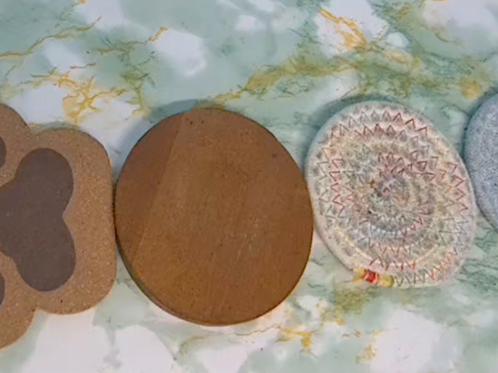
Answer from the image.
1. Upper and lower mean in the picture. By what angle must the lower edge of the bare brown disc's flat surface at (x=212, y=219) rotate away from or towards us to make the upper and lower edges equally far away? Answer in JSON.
{"turn": "away", "degrees": 15}
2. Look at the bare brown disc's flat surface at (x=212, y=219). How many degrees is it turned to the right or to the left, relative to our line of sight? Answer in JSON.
{"direction": "right", "degrees": 18}
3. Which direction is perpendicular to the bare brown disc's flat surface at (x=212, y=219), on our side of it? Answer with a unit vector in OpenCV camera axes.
[0.35, -0.29, -0.89]
